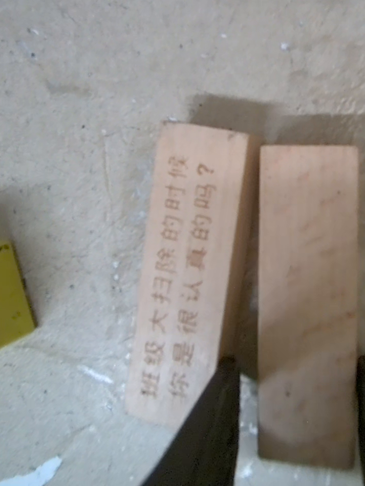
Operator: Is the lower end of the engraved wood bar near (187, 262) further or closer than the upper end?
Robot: Further.
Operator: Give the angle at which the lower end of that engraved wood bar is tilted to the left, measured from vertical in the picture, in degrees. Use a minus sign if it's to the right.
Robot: 9
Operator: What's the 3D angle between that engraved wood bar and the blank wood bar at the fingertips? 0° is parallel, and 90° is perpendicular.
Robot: 12°.
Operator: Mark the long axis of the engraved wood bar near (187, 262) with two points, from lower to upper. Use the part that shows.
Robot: (161, 426) and (209, 126)
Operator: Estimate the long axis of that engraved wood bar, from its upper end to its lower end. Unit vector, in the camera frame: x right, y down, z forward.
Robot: (-0.13, 0.96, 0.26)
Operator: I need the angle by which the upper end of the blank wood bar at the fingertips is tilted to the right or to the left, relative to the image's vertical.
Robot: To the left by 1°.
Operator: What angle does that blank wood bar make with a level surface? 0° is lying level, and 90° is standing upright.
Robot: 0°.
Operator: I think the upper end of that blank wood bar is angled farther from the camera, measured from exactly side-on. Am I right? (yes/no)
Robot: No.
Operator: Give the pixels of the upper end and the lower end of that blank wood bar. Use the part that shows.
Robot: (303, 143) and (309, 470)
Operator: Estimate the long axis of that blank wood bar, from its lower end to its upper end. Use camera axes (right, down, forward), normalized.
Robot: (-0.05, -0.99, -0.16)
